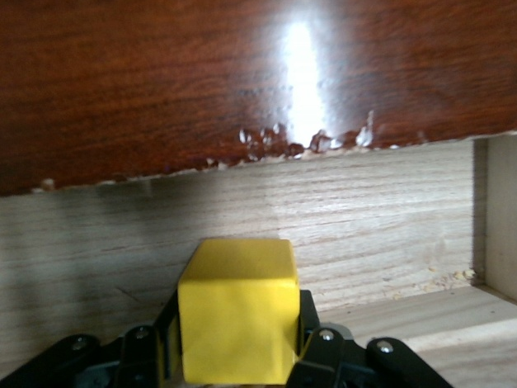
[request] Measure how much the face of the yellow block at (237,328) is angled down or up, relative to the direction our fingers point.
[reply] down by 2 degrees
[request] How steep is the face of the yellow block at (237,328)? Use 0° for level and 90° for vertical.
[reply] 7 degrees
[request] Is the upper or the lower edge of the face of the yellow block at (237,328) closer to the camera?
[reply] the upper edge
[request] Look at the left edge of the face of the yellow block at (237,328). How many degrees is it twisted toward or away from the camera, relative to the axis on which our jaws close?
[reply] toward the camera by 1 degree
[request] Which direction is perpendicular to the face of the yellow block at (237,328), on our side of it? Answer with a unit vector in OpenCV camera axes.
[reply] (0.01, 0.16, -0.99)
